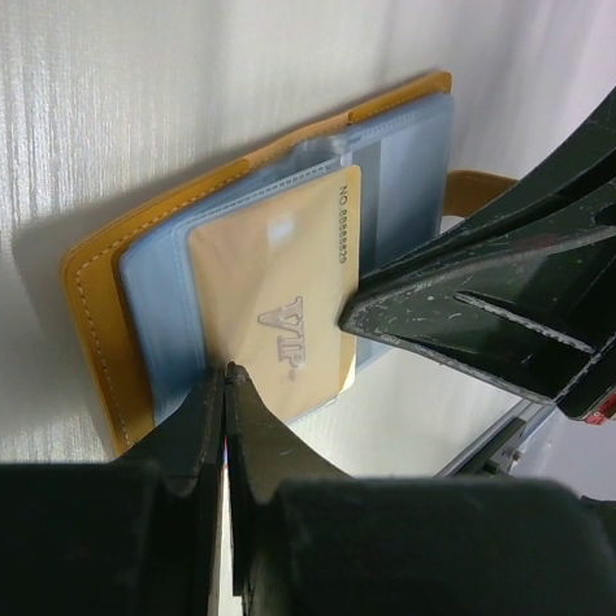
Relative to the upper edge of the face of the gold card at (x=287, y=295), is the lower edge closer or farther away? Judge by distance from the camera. farther away
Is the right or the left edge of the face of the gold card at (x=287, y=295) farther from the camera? the right edge
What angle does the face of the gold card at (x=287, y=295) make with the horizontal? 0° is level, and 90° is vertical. 5 deg
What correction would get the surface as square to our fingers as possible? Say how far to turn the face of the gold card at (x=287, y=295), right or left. turn it left by 38 deg
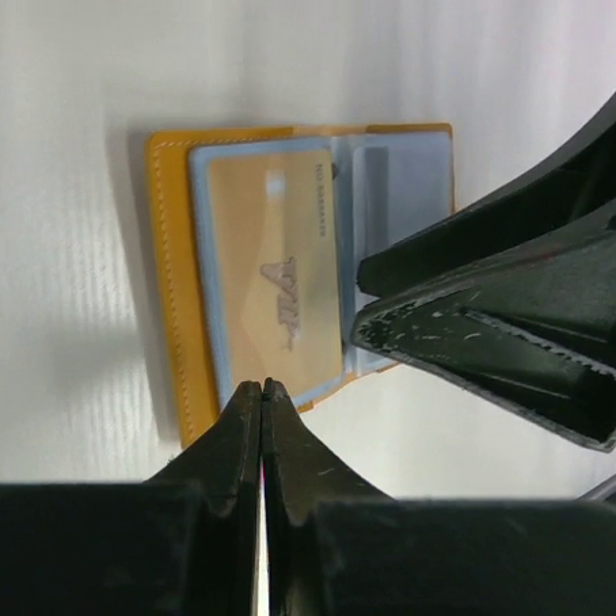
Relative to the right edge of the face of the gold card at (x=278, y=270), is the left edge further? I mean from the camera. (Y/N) N
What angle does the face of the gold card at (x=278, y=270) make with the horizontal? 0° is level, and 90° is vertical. 1 deg
